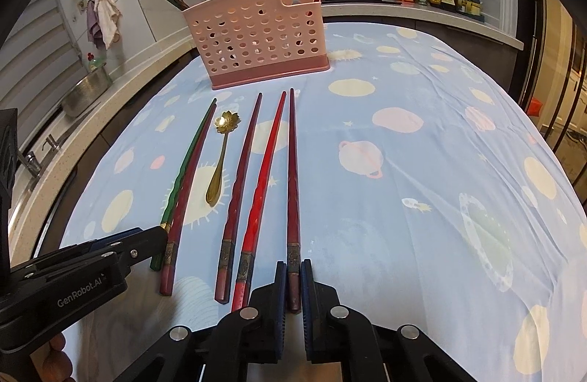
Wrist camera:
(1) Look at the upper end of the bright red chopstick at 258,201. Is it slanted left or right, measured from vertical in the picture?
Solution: right
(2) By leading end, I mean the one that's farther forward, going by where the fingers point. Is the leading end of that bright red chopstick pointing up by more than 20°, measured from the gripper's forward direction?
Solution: yes
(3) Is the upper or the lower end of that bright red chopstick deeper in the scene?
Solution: the upper end
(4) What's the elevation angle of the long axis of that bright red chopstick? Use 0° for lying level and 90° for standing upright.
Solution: 1°
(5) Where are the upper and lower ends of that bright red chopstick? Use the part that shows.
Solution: 284,91 and 238,313
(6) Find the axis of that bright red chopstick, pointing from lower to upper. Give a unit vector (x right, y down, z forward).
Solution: [0.08, -0.77, 0.63]
